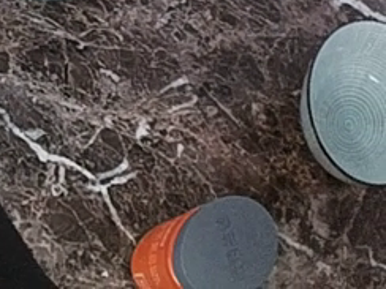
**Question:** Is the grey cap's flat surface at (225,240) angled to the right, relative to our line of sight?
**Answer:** Yes.

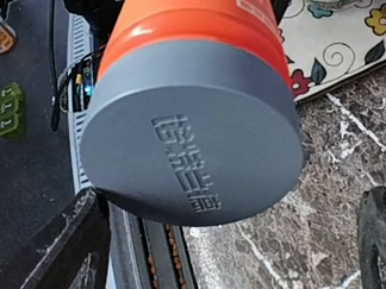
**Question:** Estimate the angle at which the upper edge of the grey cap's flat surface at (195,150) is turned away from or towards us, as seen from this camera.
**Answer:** 47 deg towards.

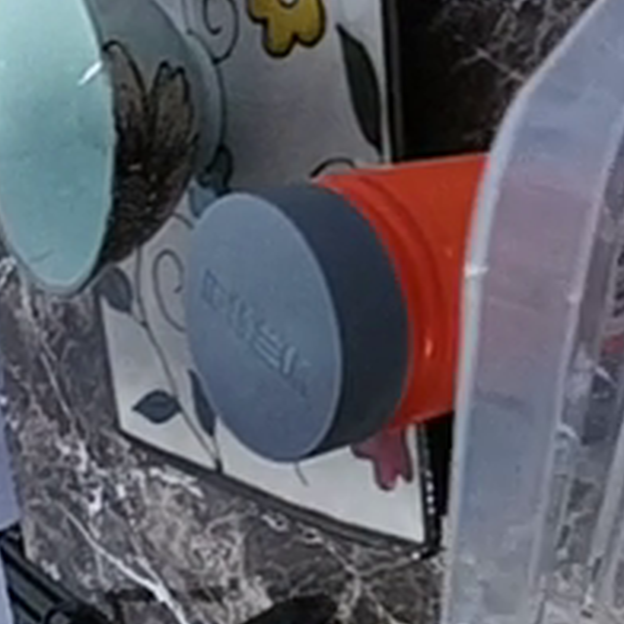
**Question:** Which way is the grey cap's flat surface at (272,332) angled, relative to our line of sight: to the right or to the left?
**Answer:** Left.

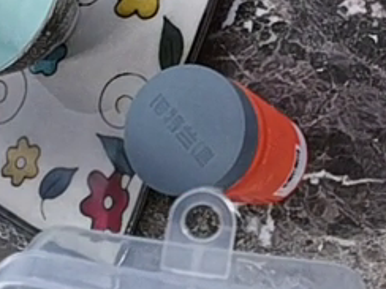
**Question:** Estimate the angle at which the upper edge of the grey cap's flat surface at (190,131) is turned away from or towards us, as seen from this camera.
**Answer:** 10 deg away.

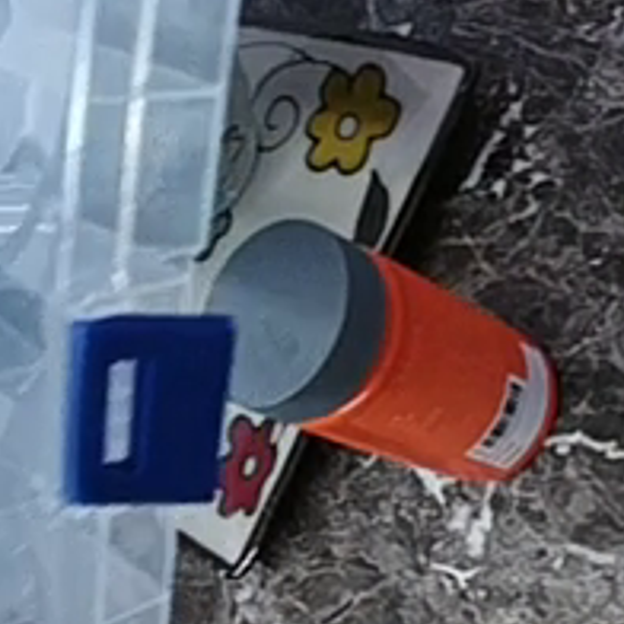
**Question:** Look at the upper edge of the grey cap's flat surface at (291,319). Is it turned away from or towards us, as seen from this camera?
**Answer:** Away.

